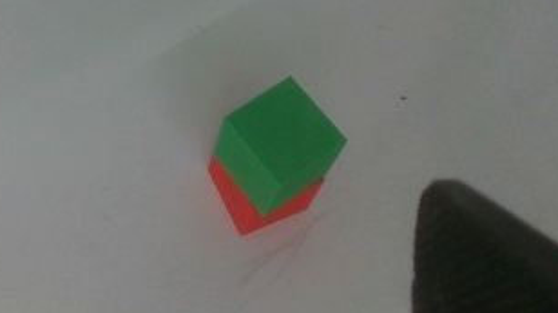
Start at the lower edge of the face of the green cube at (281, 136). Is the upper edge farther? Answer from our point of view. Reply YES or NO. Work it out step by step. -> Normal (right, down, forward): x=0.11, y=-0.33, z=-0.94
Result: YES
